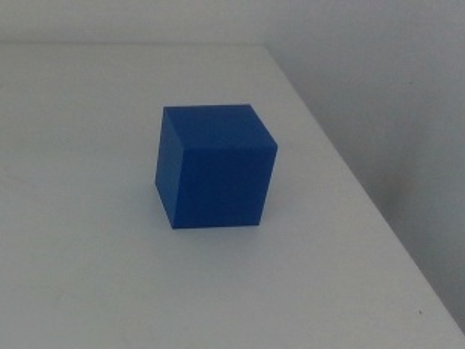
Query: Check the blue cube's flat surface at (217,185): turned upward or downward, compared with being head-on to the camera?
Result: down
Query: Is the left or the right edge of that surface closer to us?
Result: left
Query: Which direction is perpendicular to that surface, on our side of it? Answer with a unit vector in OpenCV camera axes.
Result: x=0.26, y=0.57, z=-0.78
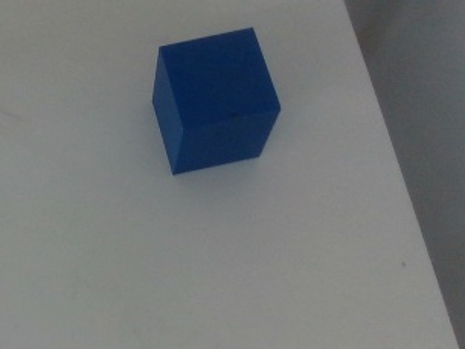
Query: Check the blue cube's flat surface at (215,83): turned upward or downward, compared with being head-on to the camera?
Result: up
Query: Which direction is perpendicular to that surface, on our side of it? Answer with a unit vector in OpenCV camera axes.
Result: x=0.16, y=-0.46, z=-0.88
